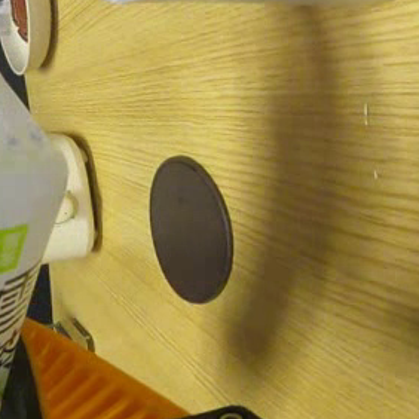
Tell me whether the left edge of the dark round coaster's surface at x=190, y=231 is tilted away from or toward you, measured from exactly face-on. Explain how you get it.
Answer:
Normal (right, down, forward): (-0.77, 0.18, -0.61)
Result: Away from me.
